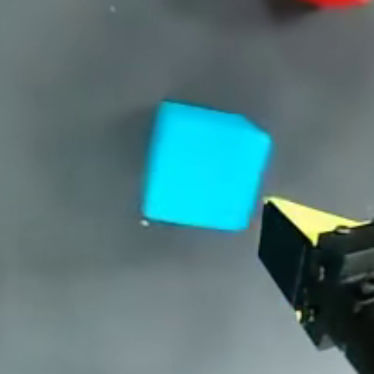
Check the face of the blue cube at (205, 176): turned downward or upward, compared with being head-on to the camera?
down
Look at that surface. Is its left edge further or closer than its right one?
closer
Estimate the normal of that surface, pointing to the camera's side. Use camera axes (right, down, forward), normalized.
[0.13, 0.35, -0.93]
